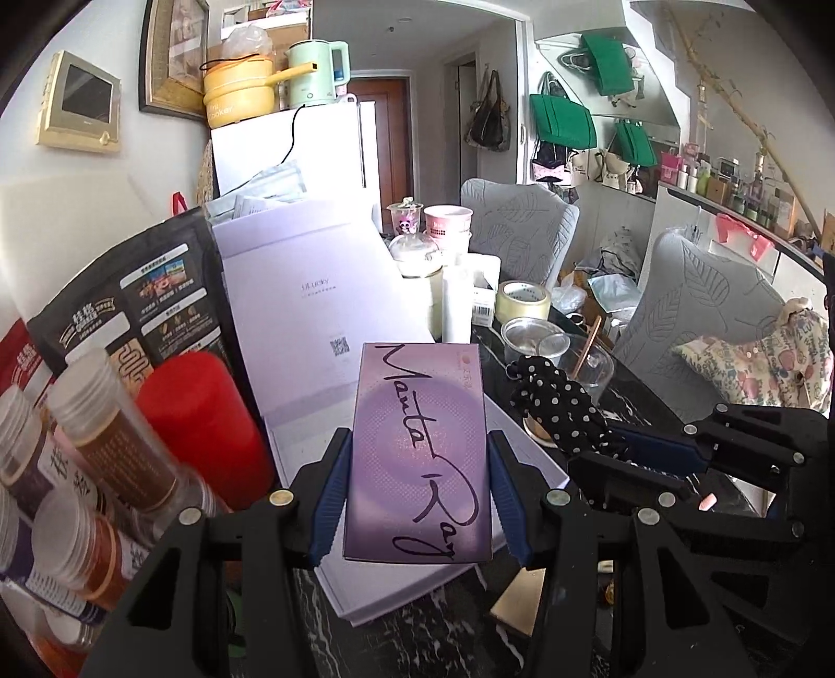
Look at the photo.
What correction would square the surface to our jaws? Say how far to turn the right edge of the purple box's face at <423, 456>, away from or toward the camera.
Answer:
Turn it 1 degree away from the camera
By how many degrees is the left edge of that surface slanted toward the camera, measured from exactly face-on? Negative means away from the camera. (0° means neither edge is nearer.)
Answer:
2
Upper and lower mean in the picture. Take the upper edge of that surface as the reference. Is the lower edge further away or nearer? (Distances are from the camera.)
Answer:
Nearer
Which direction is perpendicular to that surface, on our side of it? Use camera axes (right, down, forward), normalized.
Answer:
x=0.01, y=-0.60, z=-0.80
